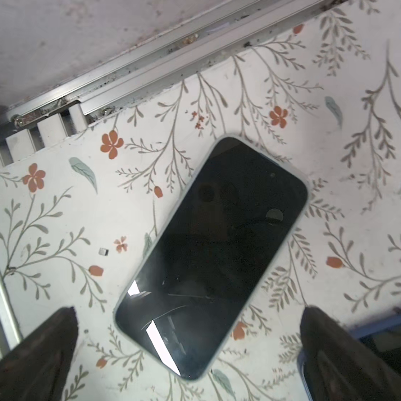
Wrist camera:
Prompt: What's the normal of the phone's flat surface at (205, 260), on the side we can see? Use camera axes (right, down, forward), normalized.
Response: [-0.02, 0.03, -1.00]

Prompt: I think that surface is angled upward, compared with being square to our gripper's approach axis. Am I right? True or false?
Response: True

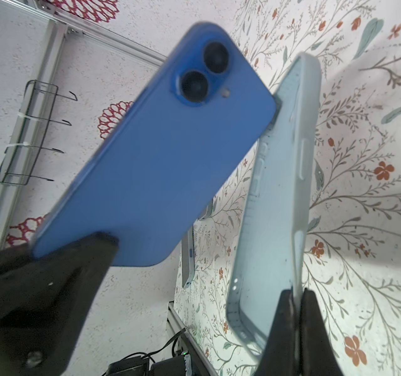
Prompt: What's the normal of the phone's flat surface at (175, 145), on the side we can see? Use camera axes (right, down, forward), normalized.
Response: [0.23, 0.54, -0.81]

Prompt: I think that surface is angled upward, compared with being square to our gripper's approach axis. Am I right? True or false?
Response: False

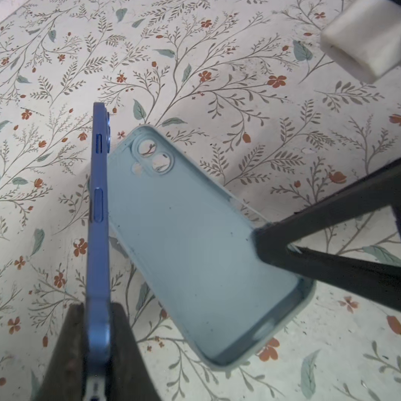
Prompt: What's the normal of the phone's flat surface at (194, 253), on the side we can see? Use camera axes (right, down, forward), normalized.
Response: [0.27, -0.34, -0.90]

